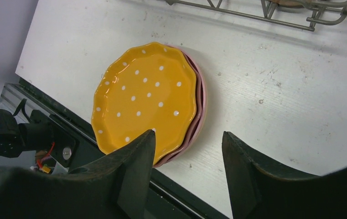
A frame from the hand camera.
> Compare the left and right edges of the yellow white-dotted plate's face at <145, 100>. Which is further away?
left
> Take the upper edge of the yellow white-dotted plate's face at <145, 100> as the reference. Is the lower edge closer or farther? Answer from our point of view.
closer
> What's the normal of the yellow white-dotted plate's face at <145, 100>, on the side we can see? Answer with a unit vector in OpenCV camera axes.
x=-0.49, y=-0.21, z=-0.85
